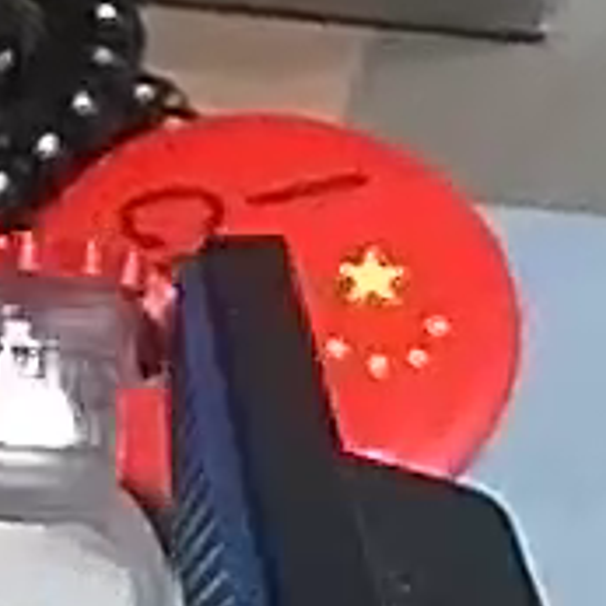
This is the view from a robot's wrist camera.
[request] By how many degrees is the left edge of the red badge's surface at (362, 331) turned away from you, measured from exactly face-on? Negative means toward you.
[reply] -9
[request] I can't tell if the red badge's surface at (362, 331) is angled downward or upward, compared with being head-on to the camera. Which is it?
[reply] up
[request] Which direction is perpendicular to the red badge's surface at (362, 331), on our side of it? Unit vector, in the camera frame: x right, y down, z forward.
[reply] [0.11, -0.55, -0.83]
